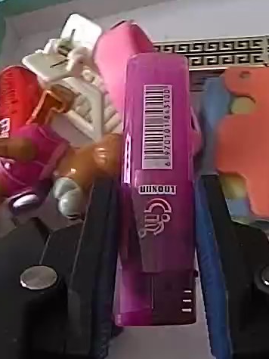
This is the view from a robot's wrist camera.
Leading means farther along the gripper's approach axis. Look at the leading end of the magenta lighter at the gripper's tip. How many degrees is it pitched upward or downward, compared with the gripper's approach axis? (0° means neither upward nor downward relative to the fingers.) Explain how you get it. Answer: Ends: upper <157, 52>; lower <155, 326>
Axis, lower to upper (right, down, forward): x=0.02, y=-0.96, z=0.29
Fingers: x=0.03, y=-0.47, z=0.88
Result: 45° upward
